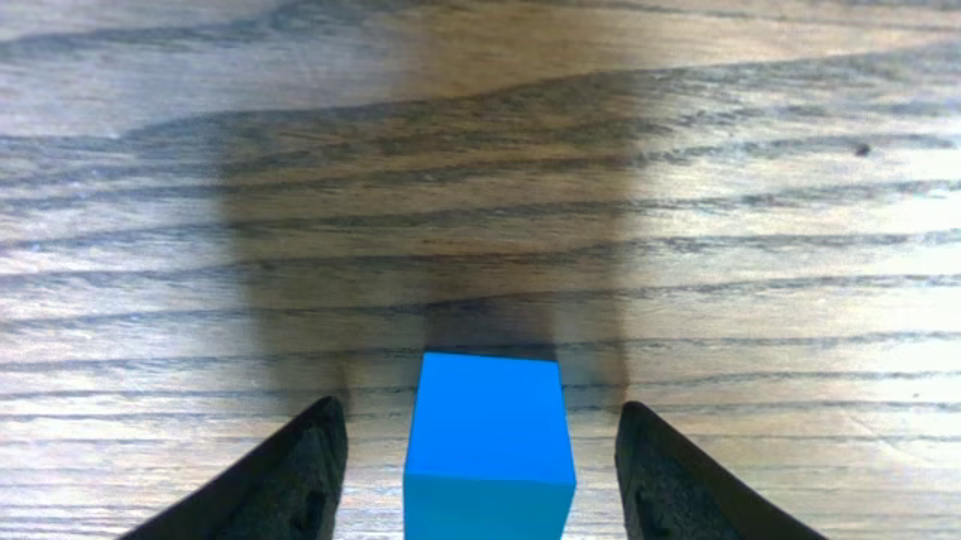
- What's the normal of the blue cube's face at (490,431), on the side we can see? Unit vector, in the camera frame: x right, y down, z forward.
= (0.09, -0.85, -0.52)
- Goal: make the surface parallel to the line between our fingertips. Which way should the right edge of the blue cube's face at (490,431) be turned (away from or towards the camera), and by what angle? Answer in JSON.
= {"turn": "towards", "degrees": 4}
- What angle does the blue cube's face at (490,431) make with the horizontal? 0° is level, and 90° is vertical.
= 90 deg
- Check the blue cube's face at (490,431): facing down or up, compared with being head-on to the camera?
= Up
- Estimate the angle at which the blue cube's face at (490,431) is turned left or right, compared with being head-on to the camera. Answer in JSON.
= {"direction": "right", "degrees": 8}
